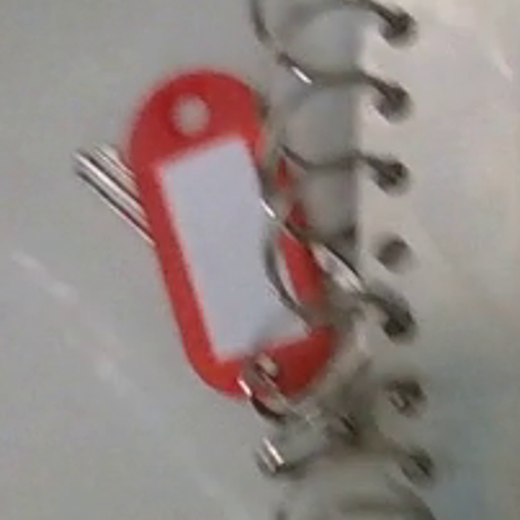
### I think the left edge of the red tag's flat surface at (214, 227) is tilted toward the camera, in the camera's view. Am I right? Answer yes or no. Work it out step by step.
Normal (right, down, forward): x=-0.30, y=0.04, z=-0.95
Result: No

